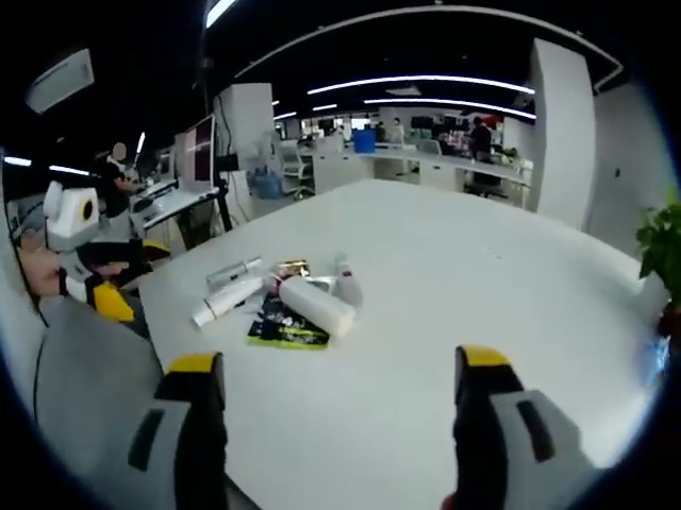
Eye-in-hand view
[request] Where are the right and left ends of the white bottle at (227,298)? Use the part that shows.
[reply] (261,276) and (193,321)
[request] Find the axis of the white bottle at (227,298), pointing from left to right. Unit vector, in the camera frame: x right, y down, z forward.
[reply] x=0.63, y=-0.46, z=0.63
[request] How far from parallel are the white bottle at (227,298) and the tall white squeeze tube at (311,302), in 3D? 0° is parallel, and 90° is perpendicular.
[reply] 88 degrees
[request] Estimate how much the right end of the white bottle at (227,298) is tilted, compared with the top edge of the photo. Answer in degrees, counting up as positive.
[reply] 34
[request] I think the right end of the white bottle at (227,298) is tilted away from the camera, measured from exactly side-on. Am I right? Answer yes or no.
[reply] yes
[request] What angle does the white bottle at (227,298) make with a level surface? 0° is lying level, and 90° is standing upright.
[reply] 3 degrees
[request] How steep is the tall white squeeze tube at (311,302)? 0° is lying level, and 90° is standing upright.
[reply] 6 degrees
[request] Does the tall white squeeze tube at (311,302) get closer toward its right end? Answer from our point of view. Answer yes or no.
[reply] yes
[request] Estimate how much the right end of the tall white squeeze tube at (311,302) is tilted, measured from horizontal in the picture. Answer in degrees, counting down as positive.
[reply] 32
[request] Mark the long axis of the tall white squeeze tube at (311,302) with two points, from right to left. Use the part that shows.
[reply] (350,326) and (272,276)
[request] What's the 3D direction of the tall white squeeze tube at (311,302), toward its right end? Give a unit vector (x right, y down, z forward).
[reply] x=0.80, y=0.36, z=-0.48
